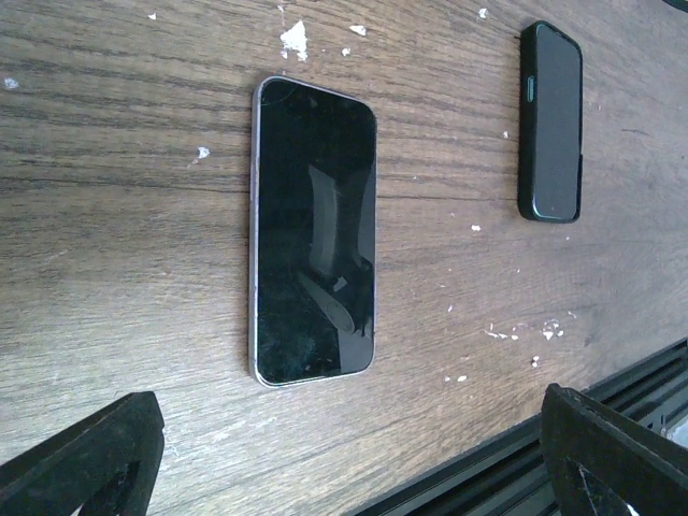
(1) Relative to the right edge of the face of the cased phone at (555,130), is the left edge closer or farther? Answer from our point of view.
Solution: Closer
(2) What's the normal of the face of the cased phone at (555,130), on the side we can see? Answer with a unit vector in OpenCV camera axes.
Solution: (0.58, 0.02, -0.81)
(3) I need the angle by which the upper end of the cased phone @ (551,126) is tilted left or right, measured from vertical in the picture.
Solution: Left by 1°
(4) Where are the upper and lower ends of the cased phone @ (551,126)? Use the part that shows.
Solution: (549,18) and (553,223)
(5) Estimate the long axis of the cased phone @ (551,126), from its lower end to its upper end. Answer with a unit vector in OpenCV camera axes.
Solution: (-0.05, -1.00, -0.05)
